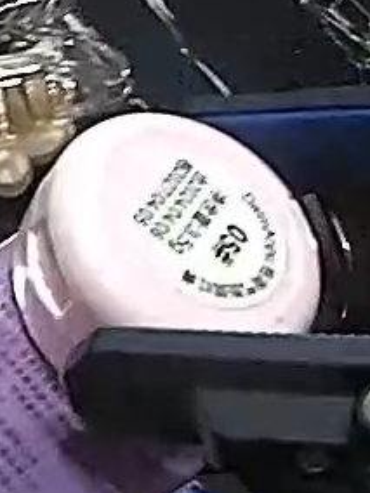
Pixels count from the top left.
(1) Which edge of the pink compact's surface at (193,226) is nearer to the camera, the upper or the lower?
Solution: lower
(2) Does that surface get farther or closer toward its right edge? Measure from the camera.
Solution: farther
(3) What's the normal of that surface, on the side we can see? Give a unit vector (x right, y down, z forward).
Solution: (0.45, -0.55, -0.71)
